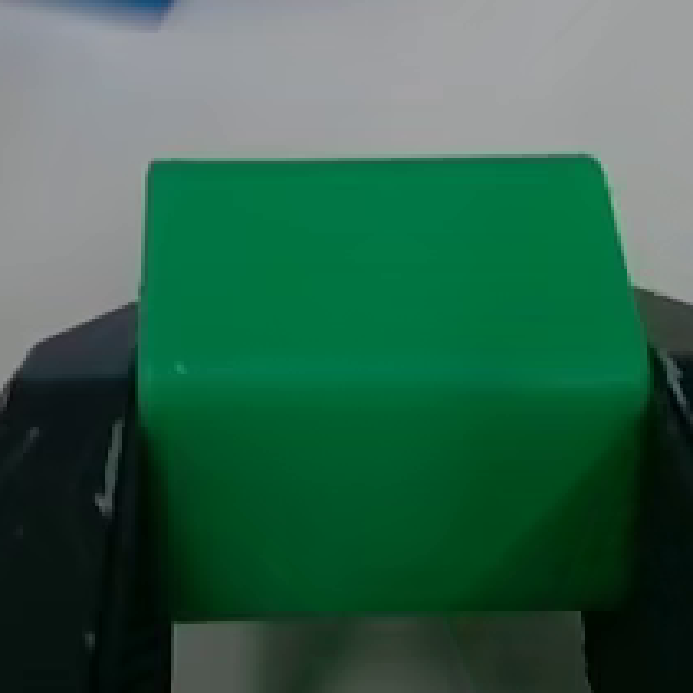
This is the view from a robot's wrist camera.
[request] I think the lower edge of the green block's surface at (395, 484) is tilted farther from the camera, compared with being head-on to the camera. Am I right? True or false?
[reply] True.
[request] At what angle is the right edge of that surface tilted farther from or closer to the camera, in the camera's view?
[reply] Farther by 5°.
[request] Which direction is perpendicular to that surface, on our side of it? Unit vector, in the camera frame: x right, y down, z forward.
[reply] [0.04, 0.56, -0.83]
